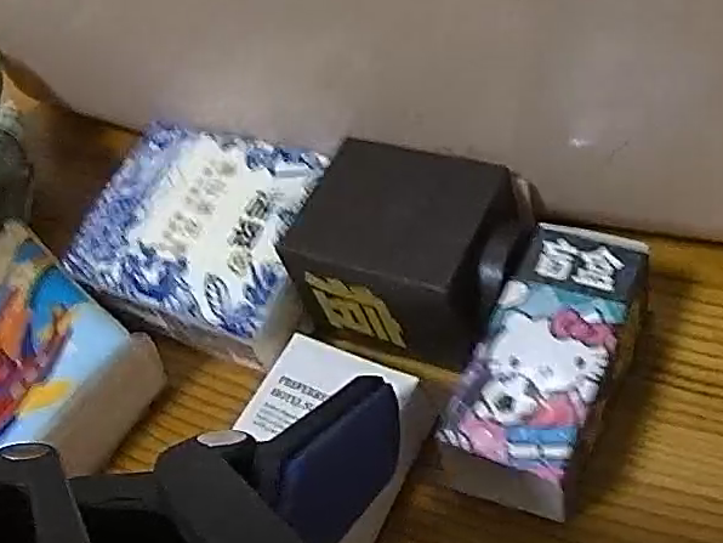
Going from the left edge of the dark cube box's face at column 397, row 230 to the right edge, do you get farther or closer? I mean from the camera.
closer

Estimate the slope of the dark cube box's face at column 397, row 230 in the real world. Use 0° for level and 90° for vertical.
2°

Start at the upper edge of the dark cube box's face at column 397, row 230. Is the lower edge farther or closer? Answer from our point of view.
closer

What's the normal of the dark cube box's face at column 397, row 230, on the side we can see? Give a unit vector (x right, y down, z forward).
(-0.30, -0.58, -0.76)

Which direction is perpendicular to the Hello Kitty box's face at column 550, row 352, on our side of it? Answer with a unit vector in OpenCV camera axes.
(-0.30, -0.60, -0.74)

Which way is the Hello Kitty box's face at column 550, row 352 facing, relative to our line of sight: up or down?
up

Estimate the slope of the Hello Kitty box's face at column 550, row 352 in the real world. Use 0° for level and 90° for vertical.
2°

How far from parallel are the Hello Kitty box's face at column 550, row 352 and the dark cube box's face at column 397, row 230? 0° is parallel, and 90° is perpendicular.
2°

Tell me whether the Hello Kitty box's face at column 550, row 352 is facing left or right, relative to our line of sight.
left

